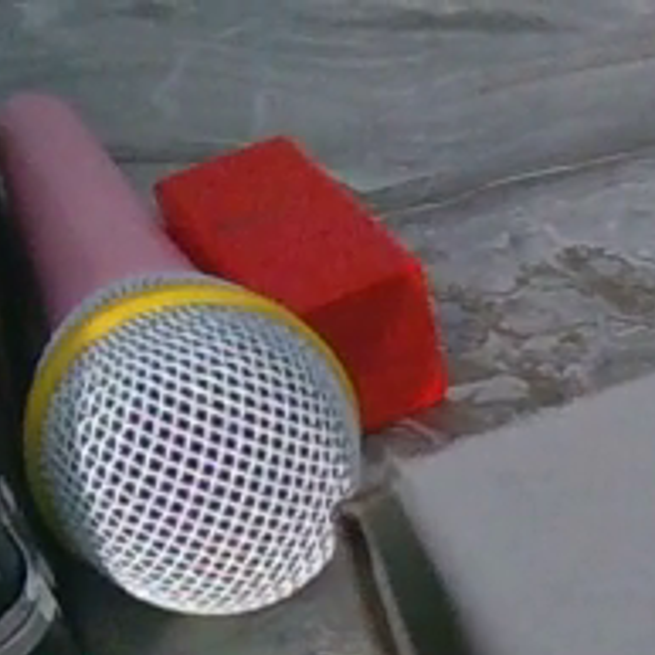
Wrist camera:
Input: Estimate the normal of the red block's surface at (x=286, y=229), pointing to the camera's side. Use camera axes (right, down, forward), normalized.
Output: [-0.21, -0.81, -0.55]
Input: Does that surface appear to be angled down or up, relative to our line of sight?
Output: Up.
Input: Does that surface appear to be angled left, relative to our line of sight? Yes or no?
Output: Yes.
